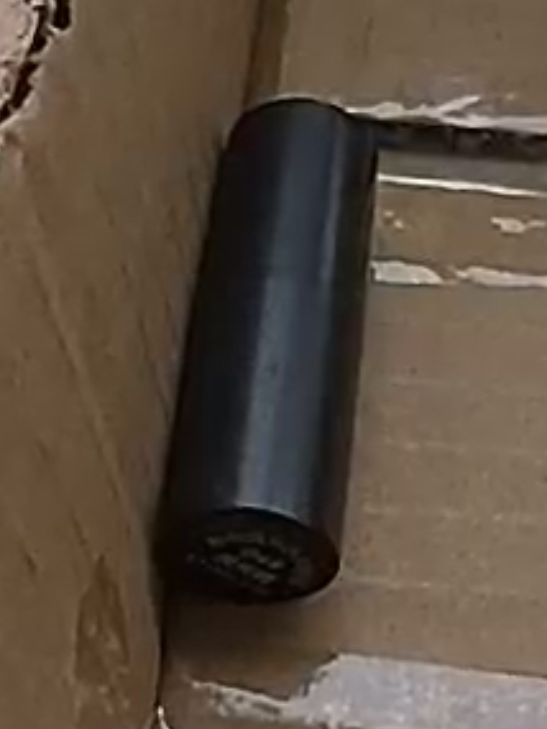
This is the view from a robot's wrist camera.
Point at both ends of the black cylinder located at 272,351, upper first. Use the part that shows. 303,97 and 240,606
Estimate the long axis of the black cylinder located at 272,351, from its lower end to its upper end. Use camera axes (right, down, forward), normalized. x=0.10, y=-0.80, z=0.60
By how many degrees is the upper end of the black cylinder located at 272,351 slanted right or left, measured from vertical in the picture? Right by 7 deg
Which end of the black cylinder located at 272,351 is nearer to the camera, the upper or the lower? The lower end
